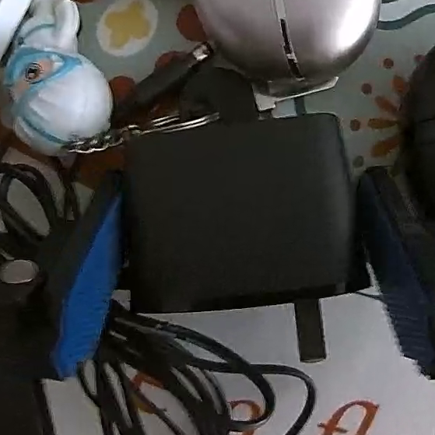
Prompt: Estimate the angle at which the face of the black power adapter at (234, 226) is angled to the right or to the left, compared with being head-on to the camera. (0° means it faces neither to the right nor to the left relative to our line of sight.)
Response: left by 6°

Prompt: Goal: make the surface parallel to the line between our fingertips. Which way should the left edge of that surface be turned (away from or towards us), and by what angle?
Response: turn it towards us by 5°

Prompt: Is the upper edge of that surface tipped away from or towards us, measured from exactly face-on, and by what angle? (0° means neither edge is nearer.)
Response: towards by 4°

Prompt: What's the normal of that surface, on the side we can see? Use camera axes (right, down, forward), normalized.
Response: x=-0.15, y=0.05, z=-0.99

